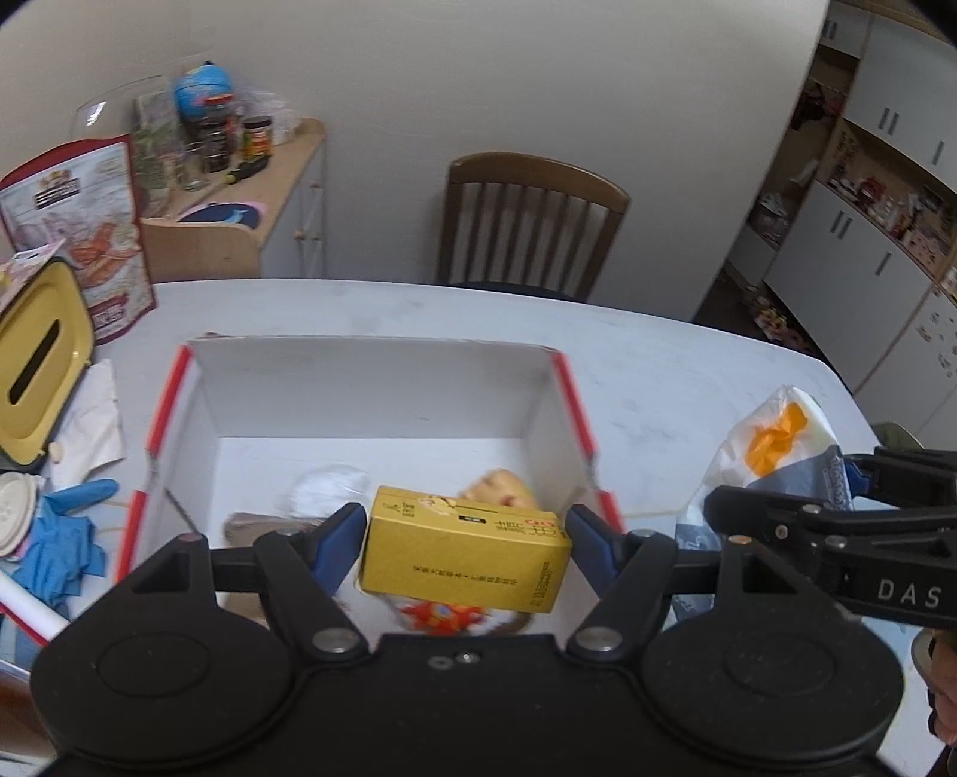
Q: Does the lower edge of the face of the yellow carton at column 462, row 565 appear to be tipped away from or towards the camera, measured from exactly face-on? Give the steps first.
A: Normal (right, down, forward): x=0.08, y=0.17, z=-0.98
Result: away from the camera
